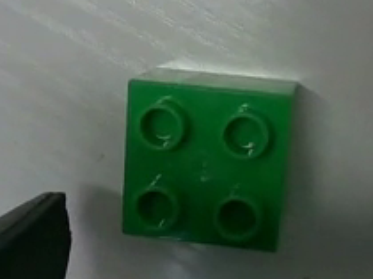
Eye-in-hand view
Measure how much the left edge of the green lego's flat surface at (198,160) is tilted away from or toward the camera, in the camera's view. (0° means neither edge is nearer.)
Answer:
away by 10 deg
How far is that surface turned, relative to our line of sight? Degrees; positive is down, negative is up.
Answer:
15
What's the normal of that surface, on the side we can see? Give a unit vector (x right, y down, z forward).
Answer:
[-0.18, 0.23, -0.96]
